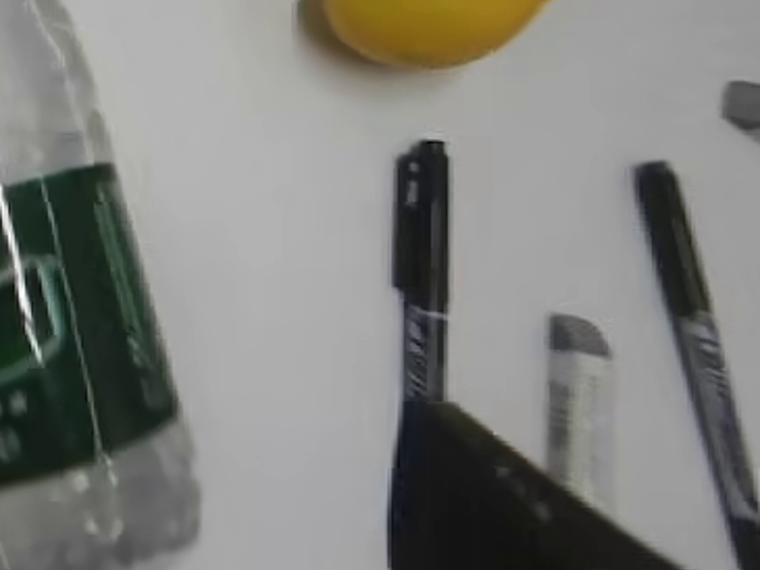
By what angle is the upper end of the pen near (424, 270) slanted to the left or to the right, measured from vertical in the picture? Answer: left by 1 degree
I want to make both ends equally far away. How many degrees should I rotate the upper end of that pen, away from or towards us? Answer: turn it towards us by 2 degrees
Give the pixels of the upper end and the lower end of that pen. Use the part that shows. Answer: (422, 140) and (426, 403)
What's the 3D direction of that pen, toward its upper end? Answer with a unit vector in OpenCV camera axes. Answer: [0.00, -1.00, 0.02]
